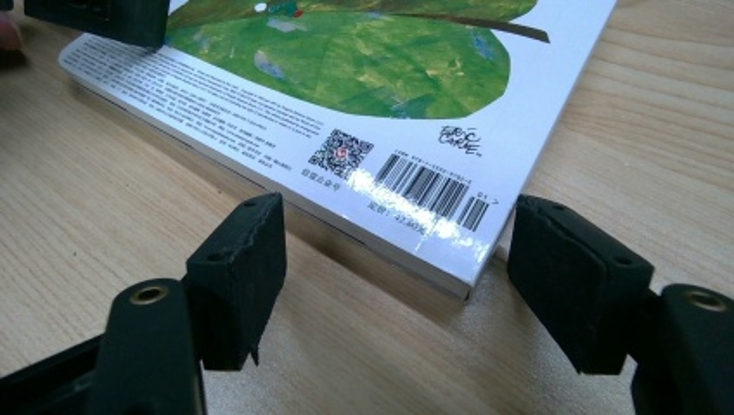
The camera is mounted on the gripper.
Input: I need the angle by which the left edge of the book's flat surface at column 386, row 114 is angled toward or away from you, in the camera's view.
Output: 4 degrees away
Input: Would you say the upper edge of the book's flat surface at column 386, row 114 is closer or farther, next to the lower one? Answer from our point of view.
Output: farther
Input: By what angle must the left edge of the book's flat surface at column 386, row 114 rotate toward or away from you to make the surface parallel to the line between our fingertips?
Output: turn it 6 degrees toward me
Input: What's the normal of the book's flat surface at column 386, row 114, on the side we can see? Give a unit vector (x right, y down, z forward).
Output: (-0.09, -0.46, -0.88)
